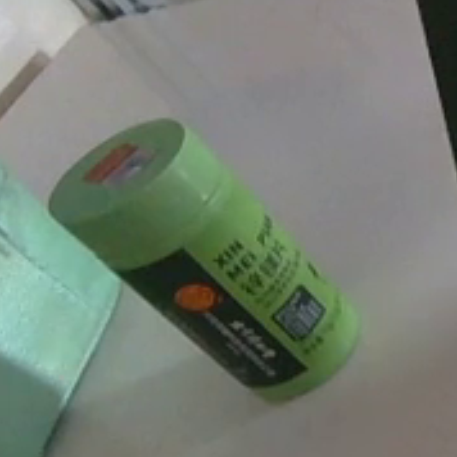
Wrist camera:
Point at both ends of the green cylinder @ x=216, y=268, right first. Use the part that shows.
x=329, y=376 and x=92, y=150

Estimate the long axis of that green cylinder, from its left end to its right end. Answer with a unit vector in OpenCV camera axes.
(0.59, 0.68, 0.44)

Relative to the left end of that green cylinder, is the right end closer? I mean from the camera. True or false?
False.

